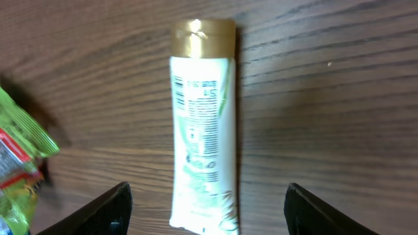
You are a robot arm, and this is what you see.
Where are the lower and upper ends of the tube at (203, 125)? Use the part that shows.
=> (203, 234) and (203, 19)
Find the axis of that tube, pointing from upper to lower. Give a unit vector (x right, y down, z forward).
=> [-0.01, 0.94, 0.35]
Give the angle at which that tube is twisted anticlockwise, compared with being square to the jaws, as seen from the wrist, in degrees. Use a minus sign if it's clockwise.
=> 0
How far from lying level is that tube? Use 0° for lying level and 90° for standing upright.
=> 6°
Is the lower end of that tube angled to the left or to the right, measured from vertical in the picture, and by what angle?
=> 0°
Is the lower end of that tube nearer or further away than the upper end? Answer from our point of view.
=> further away
